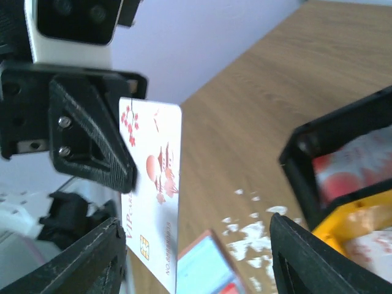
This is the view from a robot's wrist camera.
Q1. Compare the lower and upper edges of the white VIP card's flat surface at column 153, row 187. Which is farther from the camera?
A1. The lower edge.

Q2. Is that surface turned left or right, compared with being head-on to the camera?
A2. Left.

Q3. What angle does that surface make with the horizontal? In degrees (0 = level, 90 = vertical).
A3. 42 degrees.

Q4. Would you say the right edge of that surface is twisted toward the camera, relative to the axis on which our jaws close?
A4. Yep.

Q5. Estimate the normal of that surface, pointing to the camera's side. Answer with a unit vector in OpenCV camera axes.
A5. (-0.72, 0.13, -0.68)

